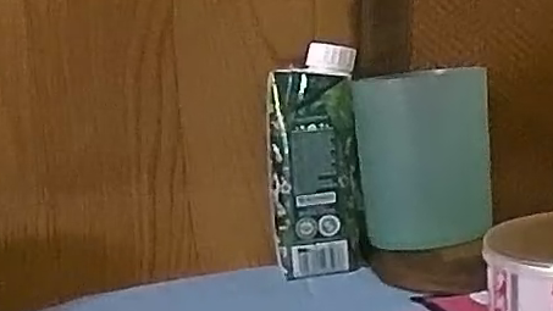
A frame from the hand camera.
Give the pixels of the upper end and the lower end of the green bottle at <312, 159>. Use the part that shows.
<307, 43> and <320, 276>
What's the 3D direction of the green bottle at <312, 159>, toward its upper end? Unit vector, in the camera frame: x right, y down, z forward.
[-0.09, -0.99, -0.06]
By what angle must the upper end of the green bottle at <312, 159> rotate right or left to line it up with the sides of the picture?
turn it 3° right
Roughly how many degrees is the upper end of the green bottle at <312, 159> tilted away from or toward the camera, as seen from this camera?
4° toward
